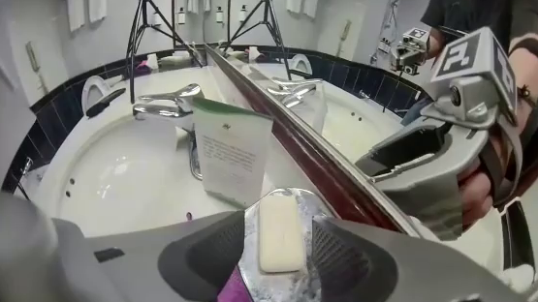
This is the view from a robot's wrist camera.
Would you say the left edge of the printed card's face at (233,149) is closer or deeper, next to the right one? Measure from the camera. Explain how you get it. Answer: Normal (right, down, forward): [-0.36, 0.47, -0.81]
Result: Deeper
